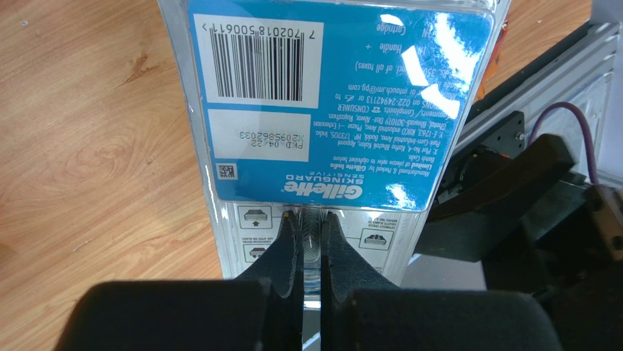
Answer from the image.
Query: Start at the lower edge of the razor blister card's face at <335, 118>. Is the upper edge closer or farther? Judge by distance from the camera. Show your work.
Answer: Normal (right, down, forward): x=-0.01, y=0.59, z=-0.80
Result: closer
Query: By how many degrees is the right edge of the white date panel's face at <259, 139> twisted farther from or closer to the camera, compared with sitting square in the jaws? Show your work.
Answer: Normal (right, down, forward): x=-0.01, y=0.60, z=-0.80
Line between the fingertips: x=1.00, y=0.01, z=-0.02
Result: 0°
